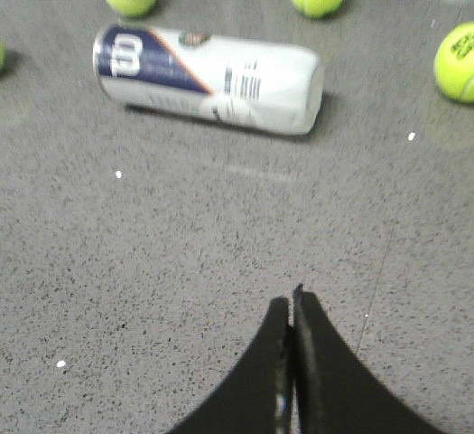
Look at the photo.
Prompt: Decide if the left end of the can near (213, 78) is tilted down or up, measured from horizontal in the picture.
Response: Up.

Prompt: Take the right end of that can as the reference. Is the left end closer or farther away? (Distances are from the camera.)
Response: Farther away.

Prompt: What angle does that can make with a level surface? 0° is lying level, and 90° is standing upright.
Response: 1°.

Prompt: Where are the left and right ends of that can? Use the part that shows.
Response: (92, 59) and (322, 95)

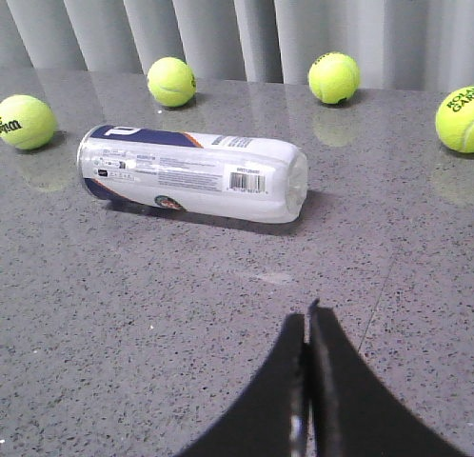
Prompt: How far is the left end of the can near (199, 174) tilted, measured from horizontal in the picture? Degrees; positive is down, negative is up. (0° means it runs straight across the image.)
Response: -7

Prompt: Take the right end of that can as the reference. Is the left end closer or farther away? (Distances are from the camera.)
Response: Farther away.

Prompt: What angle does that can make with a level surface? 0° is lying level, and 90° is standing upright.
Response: 8°.

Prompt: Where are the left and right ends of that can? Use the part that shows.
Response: (77, 158) and (307, 187)

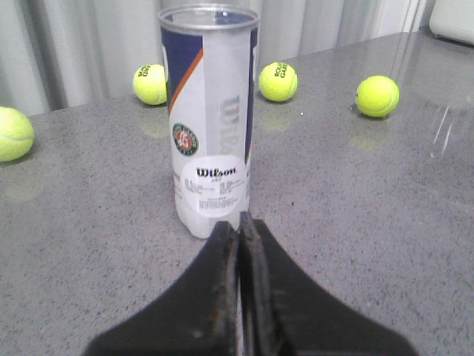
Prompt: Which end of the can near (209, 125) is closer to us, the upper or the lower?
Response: Upper.

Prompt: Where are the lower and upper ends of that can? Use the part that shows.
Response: (205, 237) and (213, 4)

